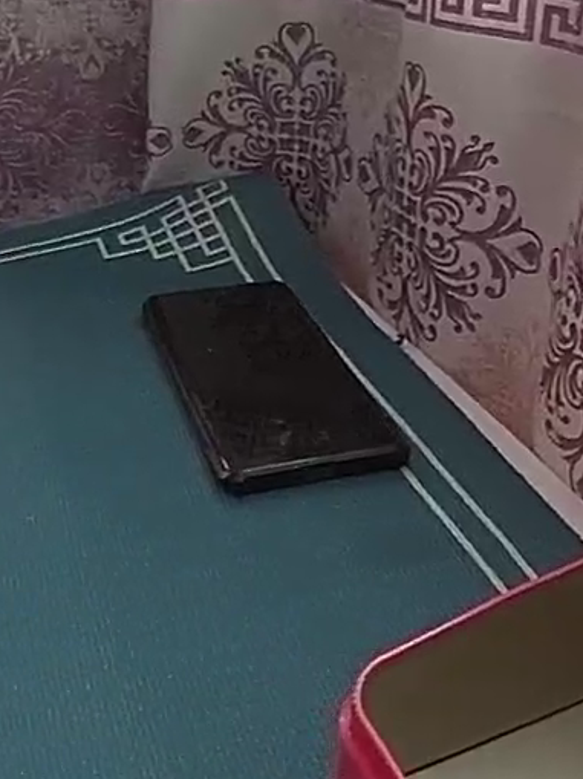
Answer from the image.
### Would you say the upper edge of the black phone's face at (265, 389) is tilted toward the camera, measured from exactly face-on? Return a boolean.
false

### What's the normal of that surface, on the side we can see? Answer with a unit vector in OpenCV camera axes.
(0.05, -0.85, -0.52)

